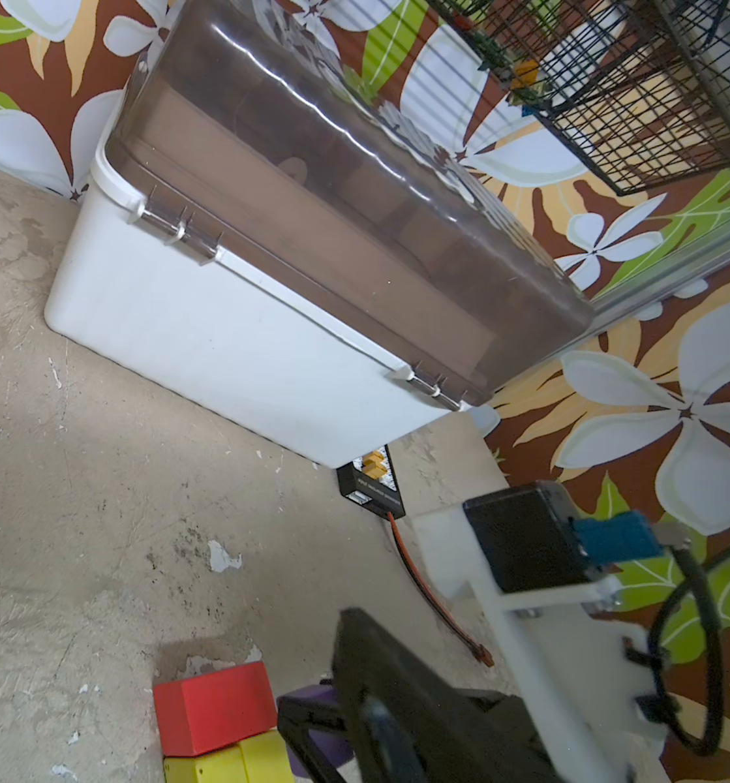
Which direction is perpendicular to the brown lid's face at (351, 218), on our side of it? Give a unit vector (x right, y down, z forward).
(0.24, 0.69, -0.68)

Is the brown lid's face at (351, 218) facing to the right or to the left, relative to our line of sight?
Right.

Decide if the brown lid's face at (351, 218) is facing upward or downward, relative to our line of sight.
Down.

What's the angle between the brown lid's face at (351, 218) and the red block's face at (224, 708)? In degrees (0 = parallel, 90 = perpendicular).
85 degrees.

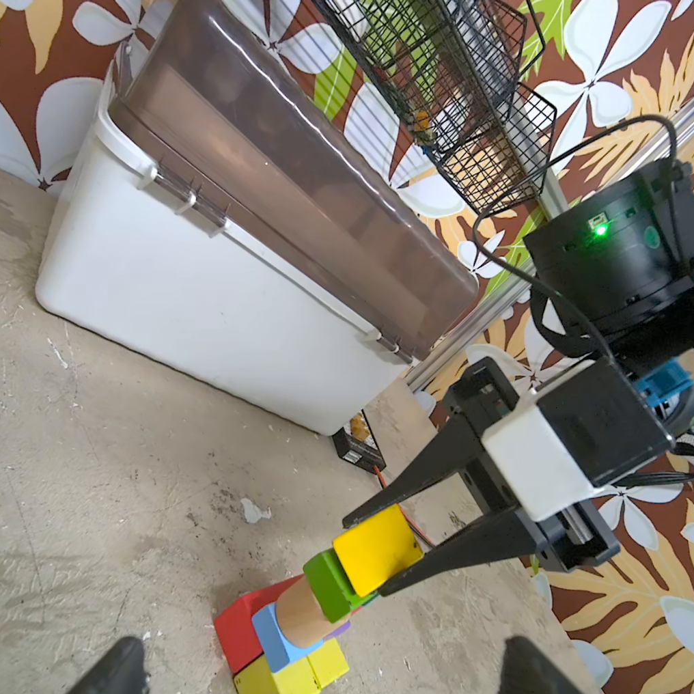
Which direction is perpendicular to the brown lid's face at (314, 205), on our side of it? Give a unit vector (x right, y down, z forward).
(0.34, 0.56, -0.76)

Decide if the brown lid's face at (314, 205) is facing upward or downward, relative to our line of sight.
Down.

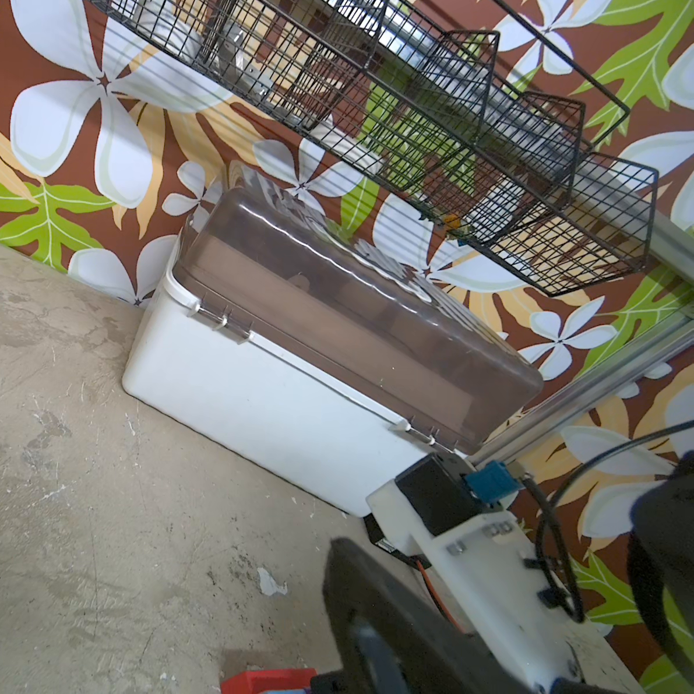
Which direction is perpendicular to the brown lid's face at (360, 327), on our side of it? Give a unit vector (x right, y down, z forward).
(0.26, 0.46, -0.85)

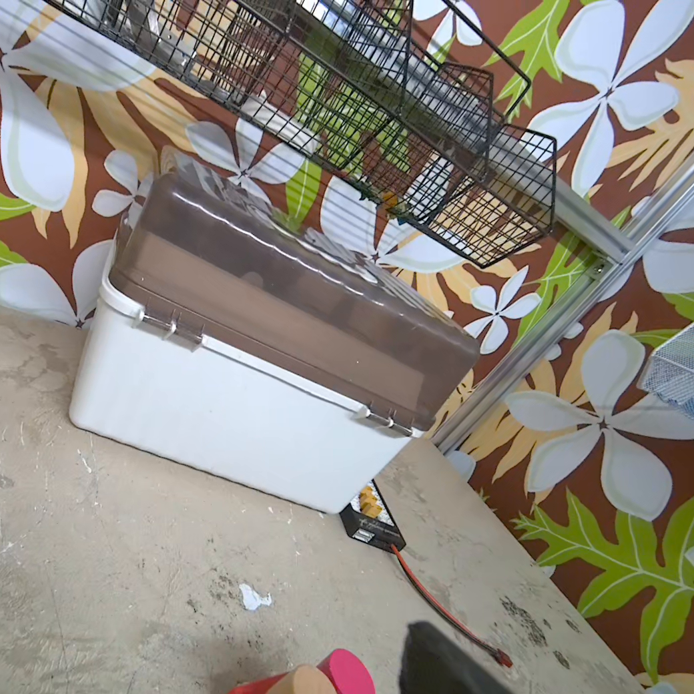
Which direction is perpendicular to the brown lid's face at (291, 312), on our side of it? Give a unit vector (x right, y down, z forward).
(0.36, 0.42, -0.83)

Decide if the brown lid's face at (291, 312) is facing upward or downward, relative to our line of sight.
Down.

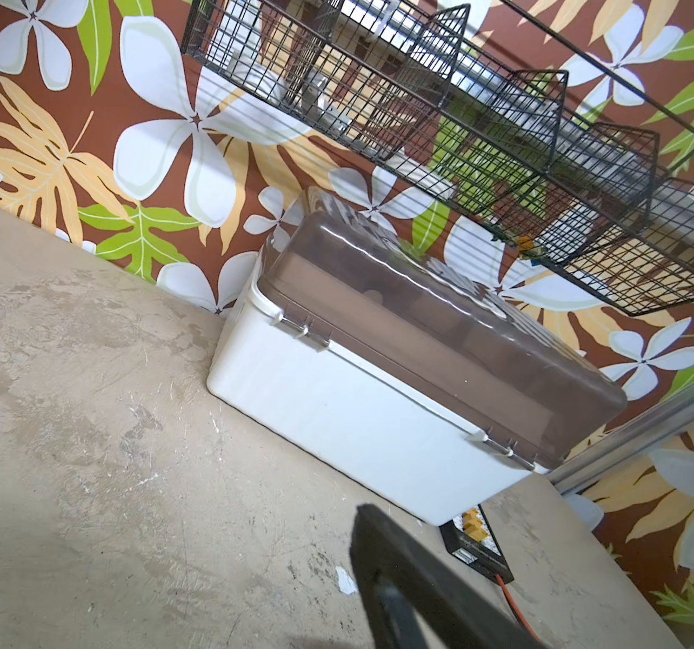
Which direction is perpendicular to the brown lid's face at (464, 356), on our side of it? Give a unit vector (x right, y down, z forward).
(0.16, 0.37, -0.91)

